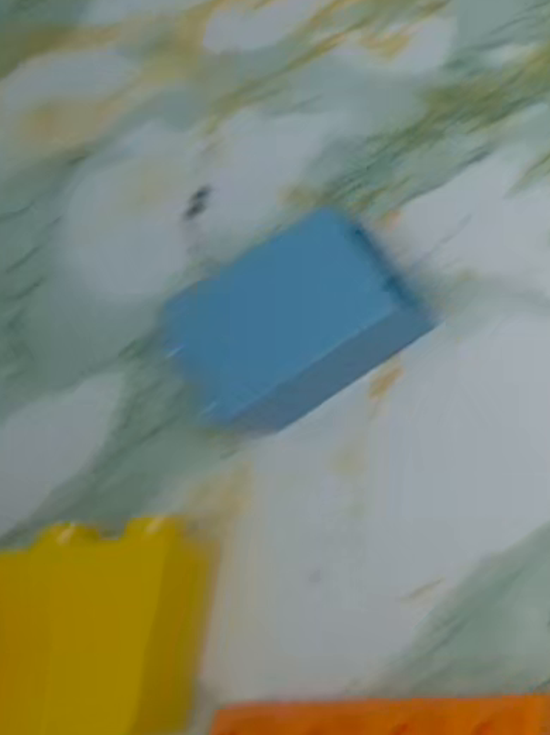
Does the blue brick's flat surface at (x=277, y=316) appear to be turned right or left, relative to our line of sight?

left

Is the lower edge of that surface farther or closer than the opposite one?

closer

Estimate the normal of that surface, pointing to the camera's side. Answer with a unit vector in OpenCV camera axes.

(-0.51, -0.24, -0.82)

